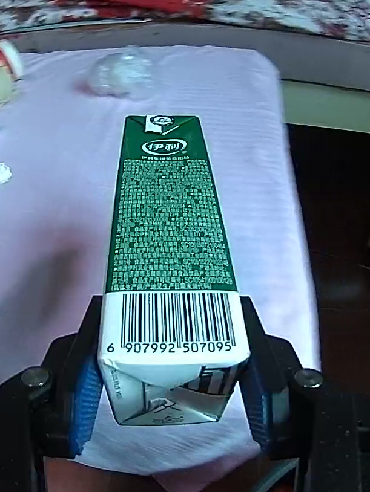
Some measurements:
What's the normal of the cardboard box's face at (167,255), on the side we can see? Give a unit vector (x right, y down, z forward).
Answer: [0.01, -0.63, -0.78]
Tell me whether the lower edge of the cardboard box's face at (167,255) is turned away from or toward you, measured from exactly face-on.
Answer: Toward me
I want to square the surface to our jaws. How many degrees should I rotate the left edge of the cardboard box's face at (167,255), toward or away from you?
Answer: Turn it 1 degree toward me
